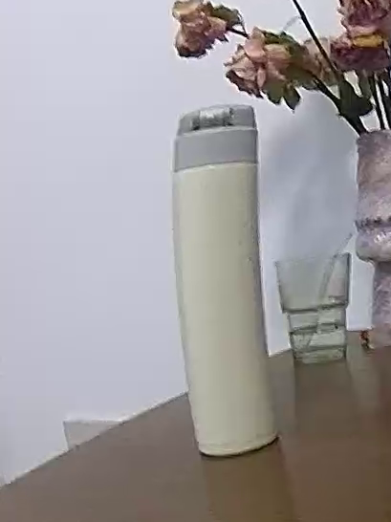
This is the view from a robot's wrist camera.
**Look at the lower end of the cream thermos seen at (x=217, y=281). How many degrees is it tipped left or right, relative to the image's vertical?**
4 deg right.

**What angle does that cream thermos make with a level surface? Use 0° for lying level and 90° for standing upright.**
89 deg.

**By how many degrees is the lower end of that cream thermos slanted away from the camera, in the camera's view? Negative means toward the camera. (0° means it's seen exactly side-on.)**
5

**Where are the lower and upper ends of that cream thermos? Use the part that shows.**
(x=240, y=455) and (x=214, y=106)

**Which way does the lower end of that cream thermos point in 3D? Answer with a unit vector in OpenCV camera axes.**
(0.11, 0.99, 0.05)

